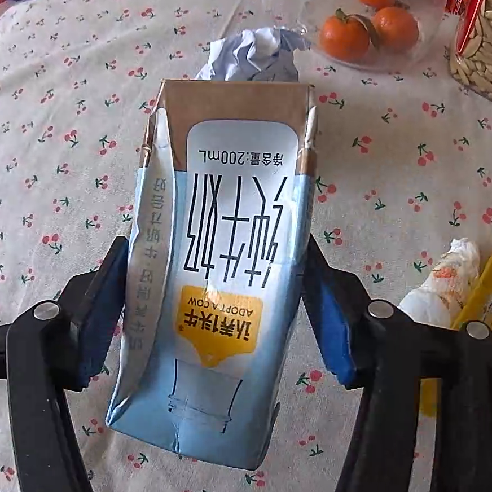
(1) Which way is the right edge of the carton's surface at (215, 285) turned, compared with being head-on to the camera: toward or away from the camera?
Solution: toward
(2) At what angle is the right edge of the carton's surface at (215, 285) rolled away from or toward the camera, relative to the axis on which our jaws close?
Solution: 15° toward
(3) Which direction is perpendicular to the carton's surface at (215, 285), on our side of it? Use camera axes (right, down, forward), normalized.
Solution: [-0.17, -0.02, -0.99]
